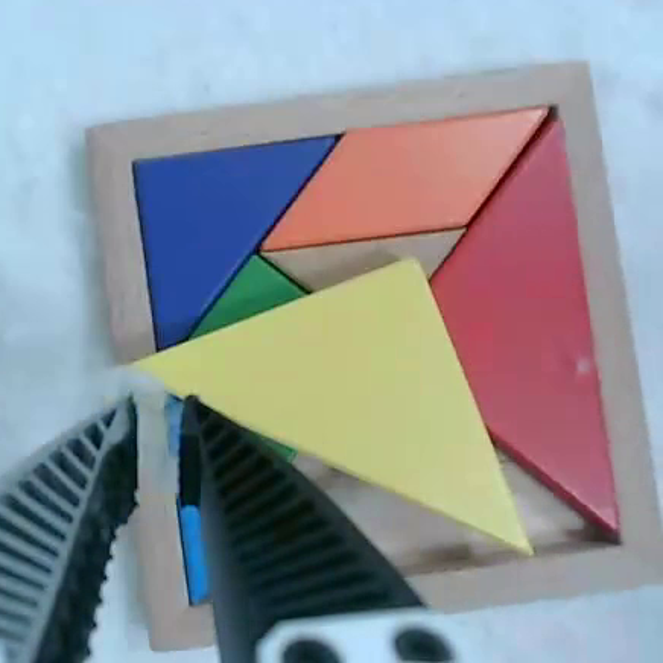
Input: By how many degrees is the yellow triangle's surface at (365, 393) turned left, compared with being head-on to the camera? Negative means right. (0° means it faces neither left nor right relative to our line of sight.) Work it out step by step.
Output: Normal (right, down, forward): [0.24, 0.04, -0.97]
Result: -17
